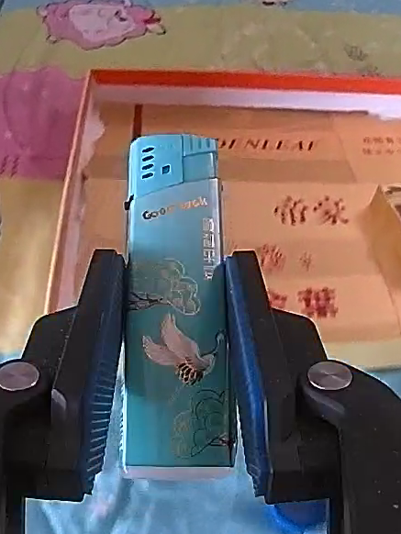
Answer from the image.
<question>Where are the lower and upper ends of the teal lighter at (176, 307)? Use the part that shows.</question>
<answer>(177, 478) and (176, 134)</answer>
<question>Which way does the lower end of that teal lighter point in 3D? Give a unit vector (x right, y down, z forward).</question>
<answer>[0.02, 0.94, -0.35]</answer>
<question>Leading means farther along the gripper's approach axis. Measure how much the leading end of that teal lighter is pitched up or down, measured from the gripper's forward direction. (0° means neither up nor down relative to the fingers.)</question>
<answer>39° up</answer>
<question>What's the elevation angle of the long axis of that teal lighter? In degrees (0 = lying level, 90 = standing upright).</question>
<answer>18°</answer>
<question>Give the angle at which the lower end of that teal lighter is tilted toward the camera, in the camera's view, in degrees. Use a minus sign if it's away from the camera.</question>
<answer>18</answer>
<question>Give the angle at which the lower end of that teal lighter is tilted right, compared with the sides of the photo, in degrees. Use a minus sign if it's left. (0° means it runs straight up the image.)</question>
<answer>0</answer>
